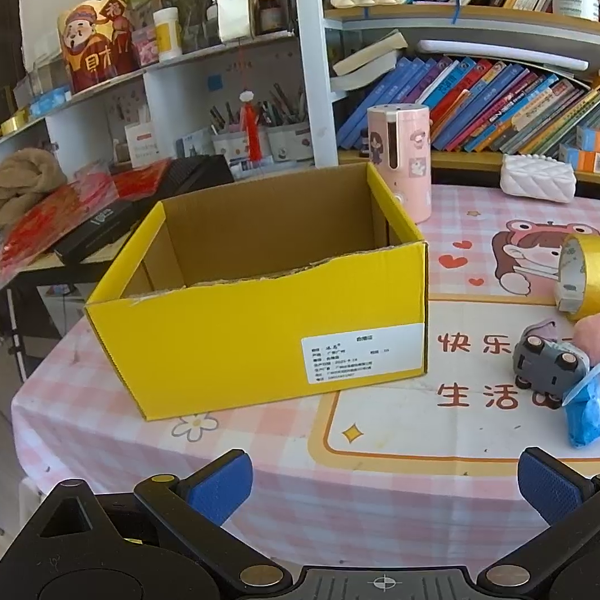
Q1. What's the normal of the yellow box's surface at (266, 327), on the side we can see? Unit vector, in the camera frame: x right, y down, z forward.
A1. (0.06, 0.54, -0.84)

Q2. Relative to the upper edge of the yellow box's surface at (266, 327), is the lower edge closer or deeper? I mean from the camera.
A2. Deeper.

